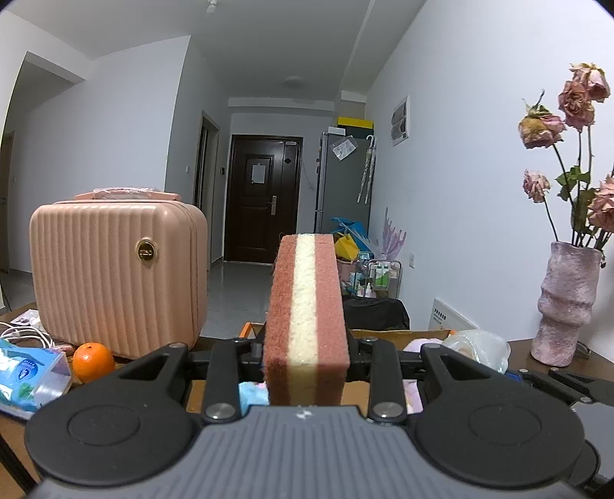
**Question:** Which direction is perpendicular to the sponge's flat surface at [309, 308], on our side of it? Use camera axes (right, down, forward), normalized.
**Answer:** x=-0.01, y=-0.86, z=-0.51

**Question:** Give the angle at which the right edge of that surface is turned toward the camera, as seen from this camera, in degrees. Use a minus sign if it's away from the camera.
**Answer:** 0

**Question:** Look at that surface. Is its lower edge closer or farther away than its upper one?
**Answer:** Closer

